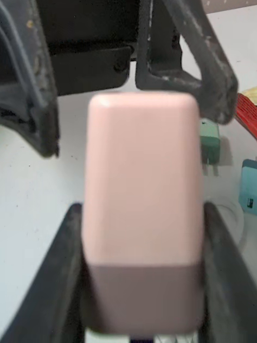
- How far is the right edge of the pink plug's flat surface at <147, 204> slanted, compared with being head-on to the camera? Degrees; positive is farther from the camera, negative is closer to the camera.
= 3
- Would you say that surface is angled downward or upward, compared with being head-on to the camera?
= downward
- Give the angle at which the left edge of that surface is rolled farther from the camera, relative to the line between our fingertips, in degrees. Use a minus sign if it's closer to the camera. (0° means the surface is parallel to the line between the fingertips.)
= -1
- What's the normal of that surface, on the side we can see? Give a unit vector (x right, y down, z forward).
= [-0.01, 0.13, -0.99]
